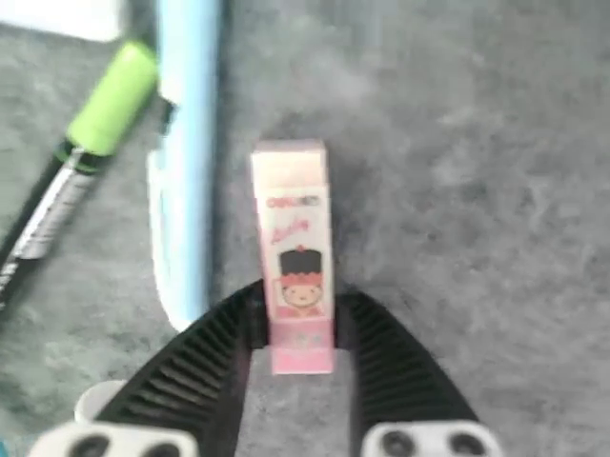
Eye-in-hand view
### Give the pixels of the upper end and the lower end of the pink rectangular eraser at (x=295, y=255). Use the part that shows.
(x=287, y=140) and (x=304, y=374)

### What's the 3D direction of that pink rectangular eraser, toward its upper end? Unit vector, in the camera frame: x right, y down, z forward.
[-0.05, -0.88, -0.48]

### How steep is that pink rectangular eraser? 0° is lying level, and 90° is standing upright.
5°.

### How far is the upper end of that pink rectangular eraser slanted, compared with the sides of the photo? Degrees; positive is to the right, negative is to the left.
-4

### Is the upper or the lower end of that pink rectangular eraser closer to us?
Upper.

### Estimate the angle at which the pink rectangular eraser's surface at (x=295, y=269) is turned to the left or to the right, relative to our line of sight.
7° left.

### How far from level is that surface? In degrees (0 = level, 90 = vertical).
5°.

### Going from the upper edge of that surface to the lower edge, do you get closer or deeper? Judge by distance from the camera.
Deeper.

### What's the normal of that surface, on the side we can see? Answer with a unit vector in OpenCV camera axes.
[-0.08, 0.48, -0.87]

